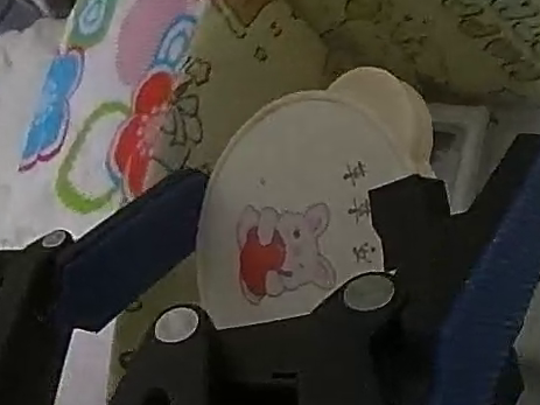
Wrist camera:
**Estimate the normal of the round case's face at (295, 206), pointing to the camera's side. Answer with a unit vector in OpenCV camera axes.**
[-0.69, -0.18, -0.70]

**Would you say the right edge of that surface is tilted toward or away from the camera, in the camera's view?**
toward the camera

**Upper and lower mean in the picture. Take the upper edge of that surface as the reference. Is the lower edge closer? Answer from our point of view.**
yes

